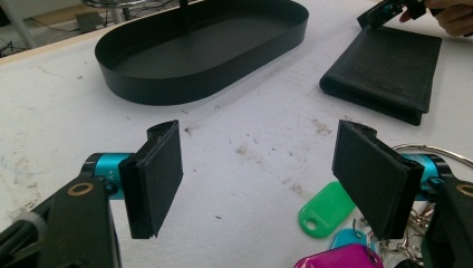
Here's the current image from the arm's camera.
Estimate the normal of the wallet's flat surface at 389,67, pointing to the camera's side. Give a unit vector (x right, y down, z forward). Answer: [0.04, -0.72, -0.70]
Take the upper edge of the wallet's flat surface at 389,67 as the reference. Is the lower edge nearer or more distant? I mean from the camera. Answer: Nearer
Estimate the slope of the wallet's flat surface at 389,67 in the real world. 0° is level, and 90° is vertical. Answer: 2°
